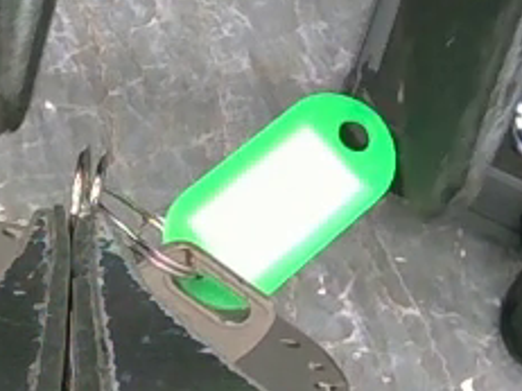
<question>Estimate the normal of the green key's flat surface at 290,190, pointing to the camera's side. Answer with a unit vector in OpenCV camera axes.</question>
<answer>x=0.32, y=-0.33, z=-0.89</answer>
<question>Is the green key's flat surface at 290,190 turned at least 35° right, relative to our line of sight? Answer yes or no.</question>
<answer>No.</answer>
